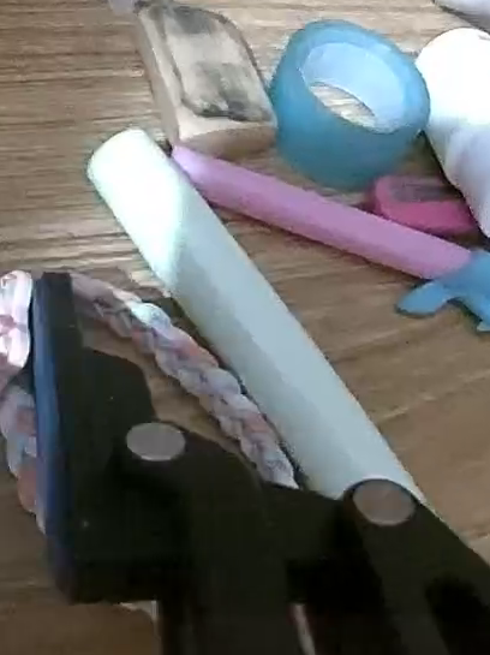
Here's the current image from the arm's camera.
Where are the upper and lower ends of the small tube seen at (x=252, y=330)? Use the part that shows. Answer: (x=103, y=143) and (x=394, y=518)
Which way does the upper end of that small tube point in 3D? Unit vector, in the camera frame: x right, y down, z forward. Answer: (-0.60, -0.77, 0.21)
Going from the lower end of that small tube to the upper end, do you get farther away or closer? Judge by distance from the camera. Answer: farther away
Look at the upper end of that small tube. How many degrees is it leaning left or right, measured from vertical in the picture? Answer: 38 degrees left
